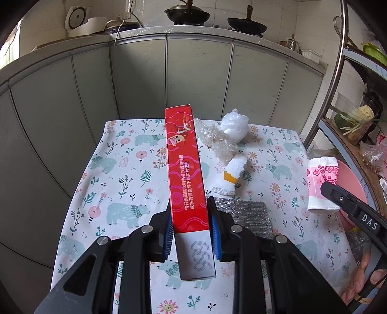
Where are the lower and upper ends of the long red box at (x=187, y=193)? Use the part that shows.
(x=197, y=280) and (x=178, y=105)
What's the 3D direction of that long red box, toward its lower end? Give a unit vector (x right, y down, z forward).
x=0.12, y=0.90, z=-0.43
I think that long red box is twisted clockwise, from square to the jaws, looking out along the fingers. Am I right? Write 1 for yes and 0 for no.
0
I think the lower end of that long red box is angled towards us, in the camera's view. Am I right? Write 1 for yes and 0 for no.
1
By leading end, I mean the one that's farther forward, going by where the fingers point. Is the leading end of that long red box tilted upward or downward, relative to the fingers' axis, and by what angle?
52° upward.
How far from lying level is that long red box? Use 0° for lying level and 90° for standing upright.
20°.
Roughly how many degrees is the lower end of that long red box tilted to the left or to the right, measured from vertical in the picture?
6° to the right.
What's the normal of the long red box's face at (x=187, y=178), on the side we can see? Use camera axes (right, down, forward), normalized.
x=-0.03, y=-0.41, z=-0.91
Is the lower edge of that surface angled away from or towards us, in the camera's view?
Towards us.
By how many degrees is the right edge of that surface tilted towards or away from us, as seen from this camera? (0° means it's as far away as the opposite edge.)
4° towards us.
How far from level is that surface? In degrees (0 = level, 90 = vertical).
22°.
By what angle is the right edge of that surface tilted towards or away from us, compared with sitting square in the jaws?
3° towards us.
